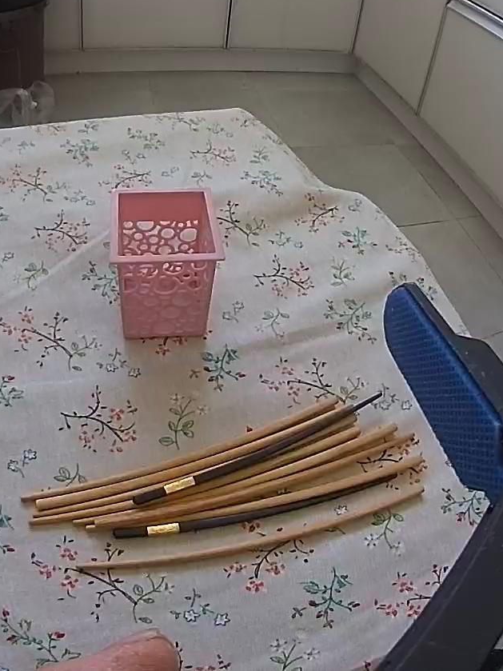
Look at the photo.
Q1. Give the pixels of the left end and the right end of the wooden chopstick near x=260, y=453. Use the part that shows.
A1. x=132, y=500 and x=381, y=391

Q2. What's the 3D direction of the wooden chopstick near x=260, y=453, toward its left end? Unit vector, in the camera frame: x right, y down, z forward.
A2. [-0.86, 0.31, -0.40]

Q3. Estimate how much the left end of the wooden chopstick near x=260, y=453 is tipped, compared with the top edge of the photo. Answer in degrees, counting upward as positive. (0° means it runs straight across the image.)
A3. -24

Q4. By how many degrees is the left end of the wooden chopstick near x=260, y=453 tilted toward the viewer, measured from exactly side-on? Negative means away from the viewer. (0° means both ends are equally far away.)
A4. 21

